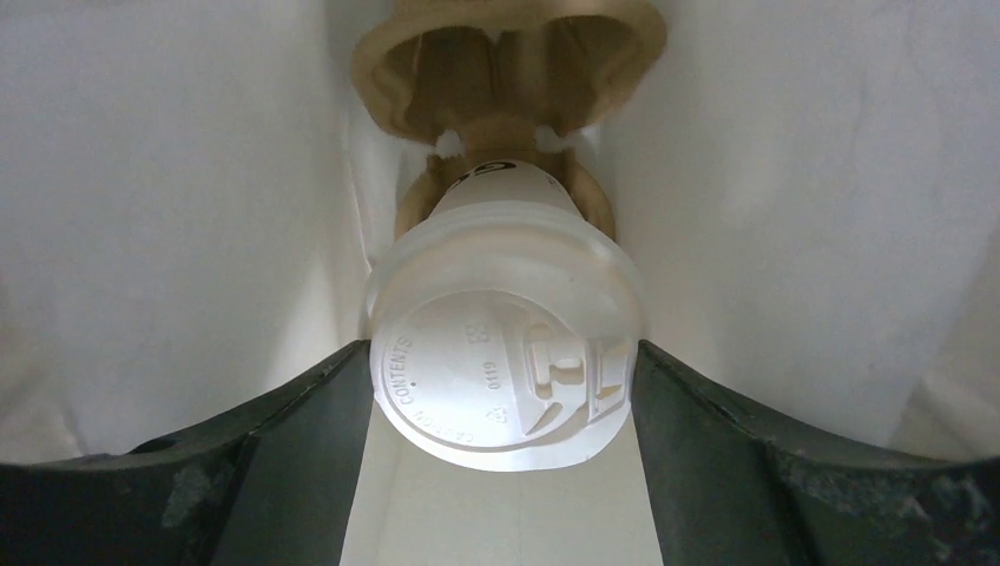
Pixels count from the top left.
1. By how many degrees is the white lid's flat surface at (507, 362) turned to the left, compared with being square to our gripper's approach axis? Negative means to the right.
-1
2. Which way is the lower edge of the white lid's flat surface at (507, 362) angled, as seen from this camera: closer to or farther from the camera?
farther from the camera
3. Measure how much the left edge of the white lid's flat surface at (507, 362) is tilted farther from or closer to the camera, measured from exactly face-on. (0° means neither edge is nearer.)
closer to the camera by 1 degree
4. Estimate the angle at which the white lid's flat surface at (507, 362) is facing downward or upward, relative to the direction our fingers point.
upward by 31 degrees
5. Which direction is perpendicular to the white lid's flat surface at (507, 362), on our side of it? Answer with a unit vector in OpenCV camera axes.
[0.00, 0.32, -0.95]
